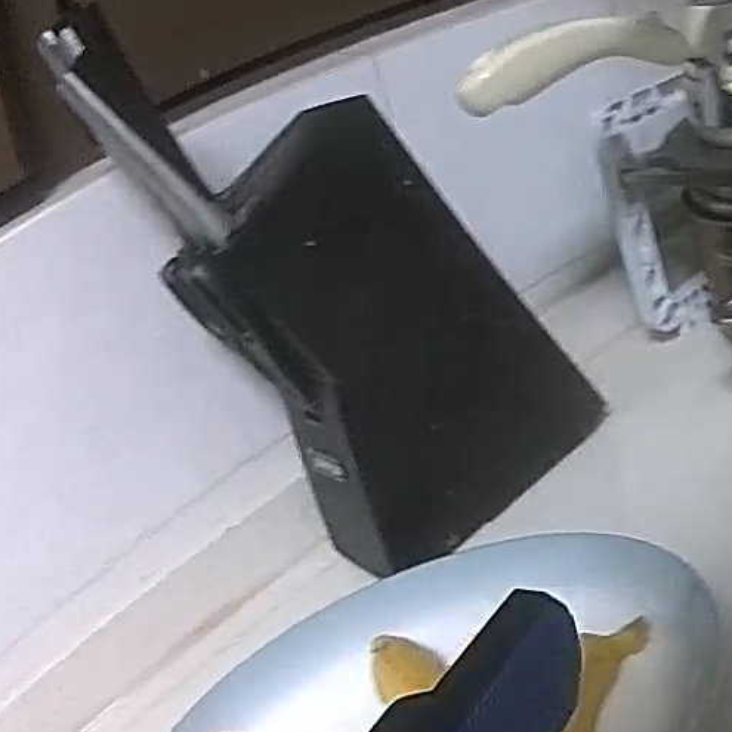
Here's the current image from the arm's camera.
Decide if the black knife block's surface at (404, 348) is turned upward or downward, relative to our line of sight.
Down
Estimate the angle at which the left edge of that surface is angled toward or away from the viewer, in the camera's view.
29 degrees toward
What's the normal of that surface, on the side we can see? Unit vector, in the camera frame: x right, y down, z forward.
x=0.45, y=0.14, z=-0.88
